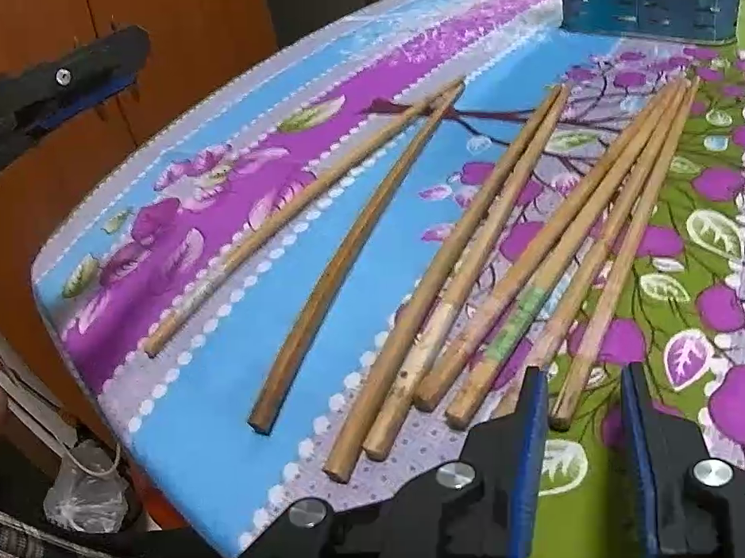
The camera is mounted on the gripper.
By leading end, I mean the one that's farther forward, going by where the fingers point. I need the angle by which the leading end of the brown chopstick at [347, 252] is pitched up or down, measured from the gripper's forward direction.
29 degrees up.
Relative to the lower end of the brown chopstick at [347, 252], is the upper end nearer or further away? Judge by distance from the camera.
Further away.
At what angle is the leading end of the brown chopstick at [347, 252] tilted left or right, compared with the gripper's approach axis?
6 degrees right.
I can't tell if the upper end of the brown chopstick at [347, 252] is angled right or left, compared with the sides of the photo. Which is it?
Right.
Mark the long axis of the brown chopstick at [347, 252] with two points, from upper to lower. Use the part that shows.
[461, 85] and [256, 430]
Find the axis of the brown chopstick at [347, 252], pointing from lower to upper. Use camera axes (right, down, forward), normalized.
x=0.38, y=-0.70, z=0.60
